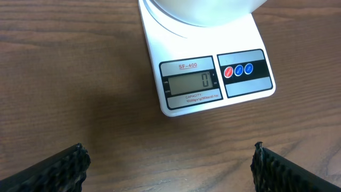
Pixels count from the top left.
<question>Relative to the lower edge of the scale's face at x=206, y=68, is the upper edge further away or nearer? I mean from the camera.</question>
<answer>further away</answer>
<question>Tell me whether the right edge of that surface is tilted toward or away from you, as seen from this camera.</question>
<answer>away from me</answer>
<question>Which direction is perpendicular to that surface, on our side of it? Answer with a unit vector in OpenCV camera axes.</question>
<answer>[0.18, -0.19, -0.97]</answer>
